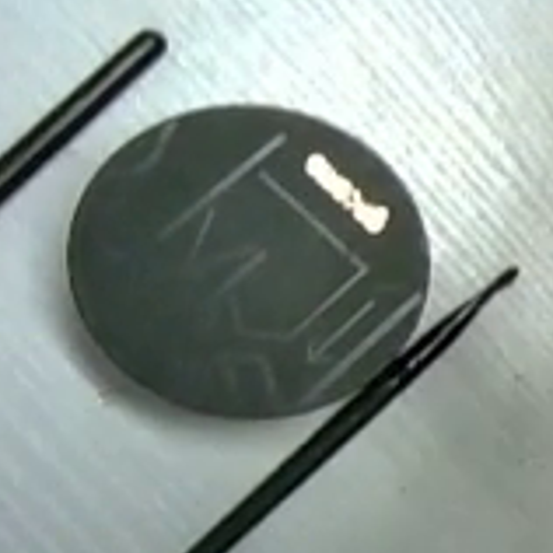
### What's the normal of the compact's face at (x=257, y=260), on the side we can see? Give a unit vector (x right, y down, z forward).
[-0.01, -0.10, -0.99]

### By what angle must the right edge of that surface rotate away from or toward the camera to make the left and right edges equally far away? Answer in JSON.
{"turn": "away", "degrees": 1}

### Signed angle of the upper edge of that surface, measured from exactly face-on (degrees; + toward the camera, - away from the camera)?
-6

